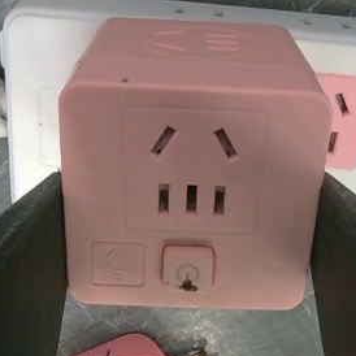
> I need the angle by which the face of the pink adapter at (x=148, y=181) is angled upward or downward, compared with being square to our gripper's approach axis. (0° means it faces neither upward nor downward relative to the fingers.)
up by 29 degrees
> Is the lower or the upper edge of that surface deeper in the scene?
lower
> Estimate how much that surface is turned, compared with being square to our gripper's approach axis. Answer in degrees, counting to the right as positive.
1
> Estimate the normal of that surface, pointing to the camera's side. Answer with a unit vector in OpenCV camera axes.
[-0.02, 0.47, -0.88]
